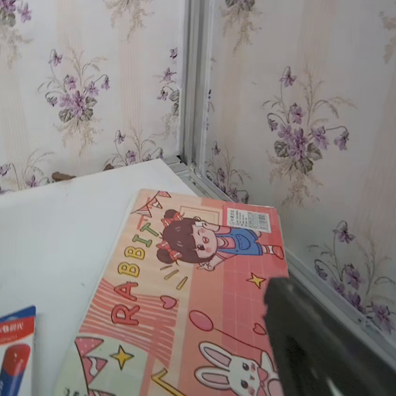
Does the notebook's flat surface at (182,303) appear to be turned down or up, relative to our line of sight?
up
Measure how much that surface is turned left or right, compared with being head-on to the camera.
6° right
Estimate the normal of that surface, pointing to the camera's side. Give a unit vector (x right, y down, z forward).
[0.08, -0.83, -0.55]
